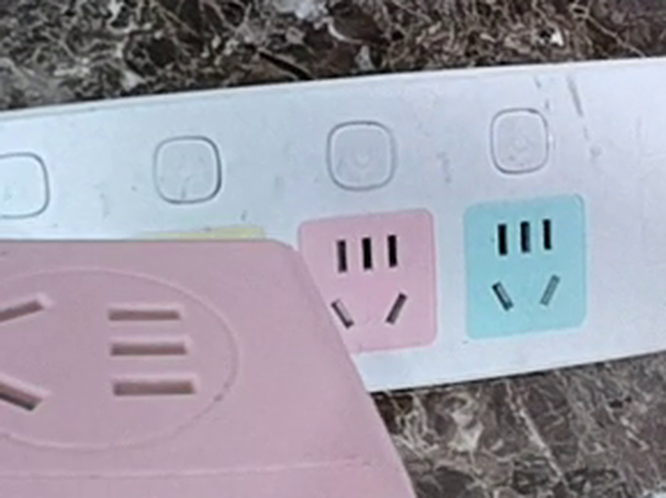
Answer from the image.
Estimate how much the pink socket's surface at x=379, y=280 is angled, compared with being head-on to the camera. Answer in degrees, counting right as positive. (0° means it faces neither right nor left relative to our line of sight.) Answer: 12
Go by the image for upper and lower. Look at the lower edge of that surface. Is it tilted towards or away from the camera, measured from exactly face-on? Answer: away
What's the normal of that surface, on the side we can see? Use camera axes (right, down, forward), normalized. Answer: (0.15, 0.15, -0.98)
